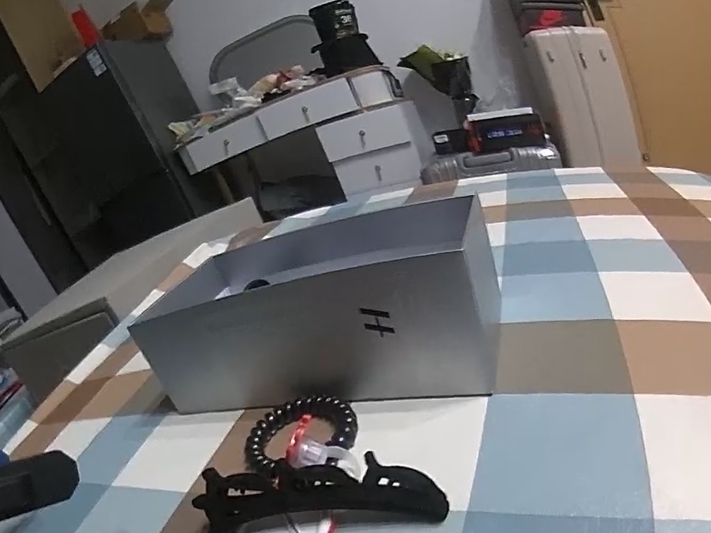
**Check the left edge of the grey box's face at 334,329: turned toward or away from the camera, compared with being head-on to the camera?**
away

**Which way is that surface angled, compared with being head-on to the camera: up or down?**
down

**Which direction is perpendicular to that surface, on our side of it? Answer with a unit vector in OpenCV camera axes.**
x=-0.28, y=0.38, z=-0.88

